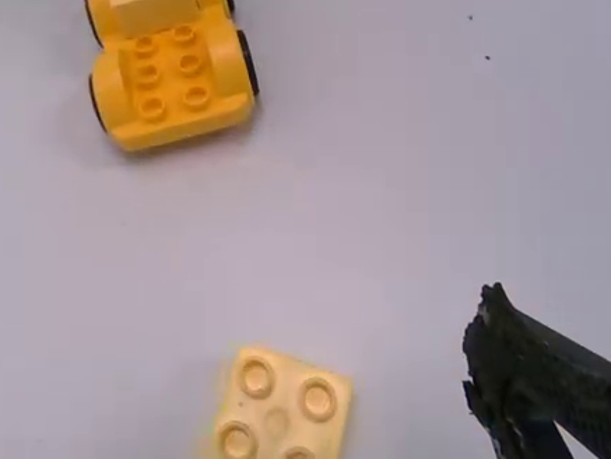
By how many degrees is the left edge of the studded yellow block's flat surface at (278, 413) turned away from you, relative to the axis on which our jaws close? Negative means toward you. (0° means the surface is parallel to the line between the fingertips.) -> 11
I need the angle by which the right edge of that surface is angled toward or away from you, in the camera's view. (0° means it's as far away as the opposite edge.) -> Toward by 4°
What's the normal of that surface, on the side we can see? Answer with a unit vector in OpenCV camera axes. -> x=-0.03, y=-0.41, z=-0.91
